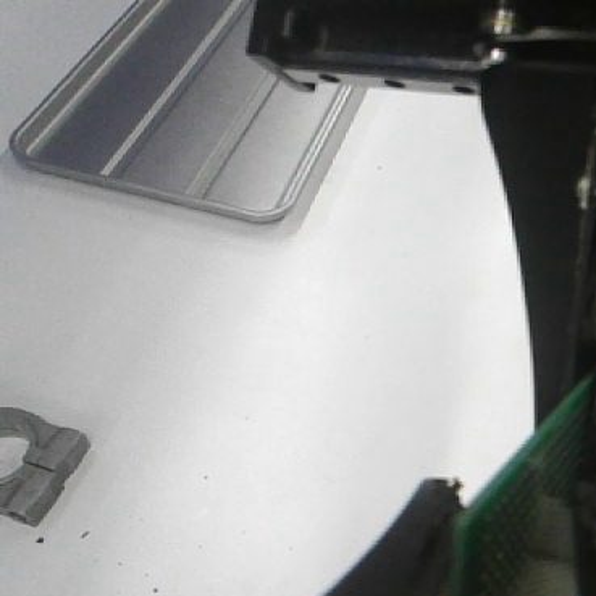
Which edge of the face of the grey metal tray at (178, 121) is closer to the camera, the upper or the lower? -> lower
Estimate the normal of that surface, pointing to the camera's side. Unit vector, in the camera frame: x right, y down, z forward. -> x=-0.03, y=-0.66, z=-0.75
